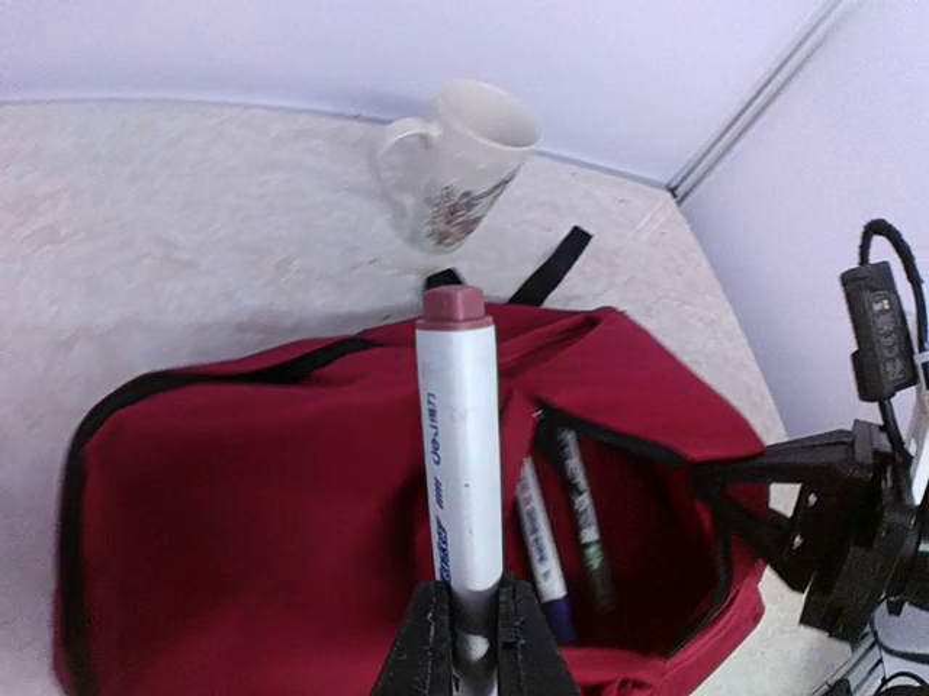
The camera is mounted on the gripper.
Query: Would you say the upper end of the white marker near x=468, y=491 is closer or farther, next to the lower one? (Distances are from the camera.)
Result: Closer.
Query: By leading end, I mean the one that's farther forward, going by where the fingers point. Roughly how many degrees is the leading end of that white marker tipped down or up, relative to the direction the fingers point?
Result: 71 degrees up.
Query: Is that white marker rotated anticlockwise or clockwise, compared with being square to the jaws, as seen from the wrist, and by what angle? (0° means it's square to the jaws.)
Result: 1 degree anticlockwise.
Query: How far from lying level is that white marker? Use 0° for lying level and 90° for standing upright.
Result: 35 degrees.
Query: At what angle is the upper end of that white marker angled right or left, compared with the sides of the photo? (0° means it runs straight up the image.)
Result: 3 degrees left.
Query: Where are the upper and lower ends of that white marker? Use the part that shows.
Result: x=458, y=285 and x=478, y=695
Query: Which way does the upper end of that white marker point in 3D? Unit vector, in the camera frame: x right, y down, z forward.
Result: (-0.05, -0.99, -0.13)
